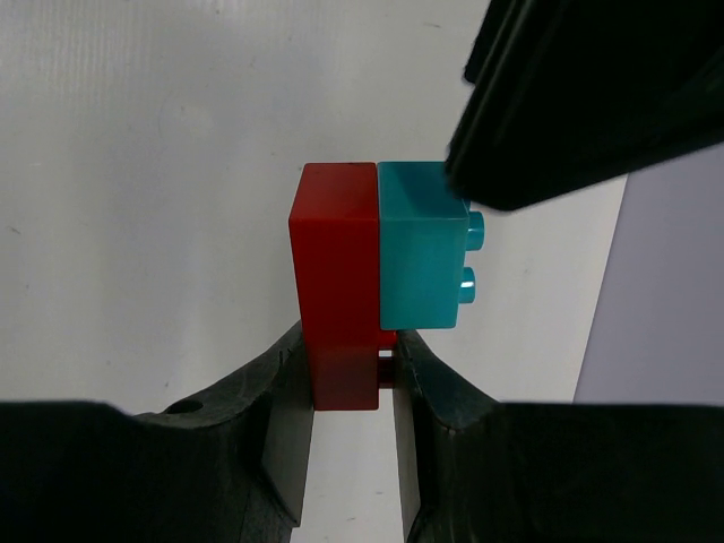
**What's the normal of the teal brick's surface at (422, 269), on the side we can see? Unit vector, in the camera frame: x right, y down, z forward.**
[0.03, 0.56, -0.83]

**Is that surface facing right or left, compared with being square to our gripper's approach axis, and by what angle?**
Right by 3°.

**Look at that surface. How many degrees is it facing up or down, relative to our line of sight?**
Down by 34°.

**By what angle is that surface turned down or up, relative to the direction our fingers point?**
Up by 17°.

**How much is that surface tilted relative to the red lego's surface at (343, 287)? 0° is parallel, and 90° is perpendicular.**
3°.

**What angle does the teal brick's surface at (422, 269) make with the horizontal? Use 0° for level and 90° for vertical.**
32°.

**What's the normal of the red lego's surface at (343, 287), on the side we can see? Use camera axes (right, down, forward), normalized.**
[-0.01, 0.59, -0.81]

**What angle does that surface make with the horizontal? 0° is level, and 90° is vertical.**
35°.

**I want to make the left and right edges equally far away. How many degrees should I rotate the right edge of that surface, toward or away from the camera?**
Turn it away from the camera by 3°.

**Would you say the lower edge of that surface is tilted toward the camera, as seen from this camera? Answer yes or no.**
No.

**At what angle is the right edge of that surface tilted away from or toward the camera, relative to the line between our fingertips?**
Away from the camera by 1°.

